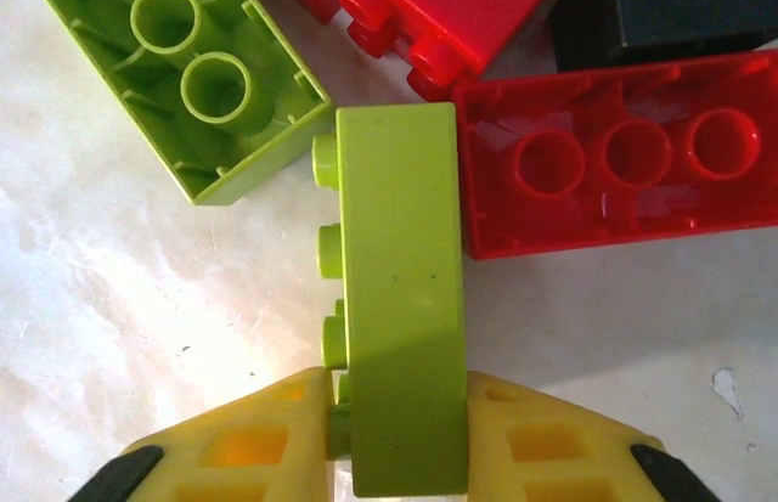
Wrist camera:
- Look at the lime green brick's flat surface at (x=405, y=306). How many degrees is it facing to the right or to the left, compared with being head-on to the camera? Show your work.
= Normal (right, down, forward): [-0.01, 0.07, -1.00]
Result: Right by 2 degrees
